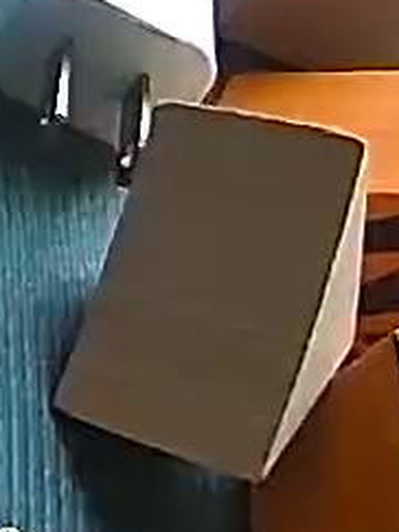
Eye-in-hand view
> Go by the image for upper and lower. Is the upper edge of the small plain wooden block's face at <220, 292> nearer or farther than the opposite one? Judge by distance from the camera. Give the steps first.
Normal (right, down, forward): [-0.29, -0.17, -0.94]
Result: farther
